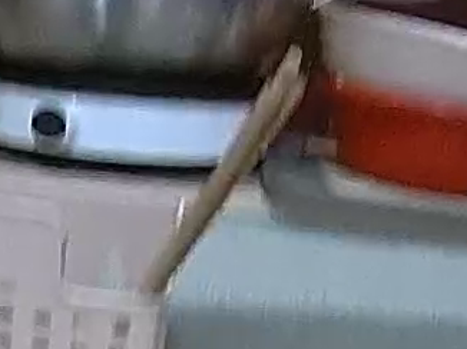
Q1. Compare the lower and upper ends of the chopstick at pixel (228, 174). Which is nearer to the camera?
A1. Upper

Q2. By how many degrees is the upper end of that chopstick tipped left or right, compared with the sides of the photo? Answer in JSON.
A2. {"direction": "right", "degrees": 35}

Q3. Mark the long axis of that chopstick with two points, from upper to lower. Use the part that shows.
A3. (310, 54) and (144, 293)

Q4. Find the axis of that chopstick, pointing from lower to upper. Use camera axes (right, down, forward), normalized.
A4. [0.51, -0.72, -0.48]

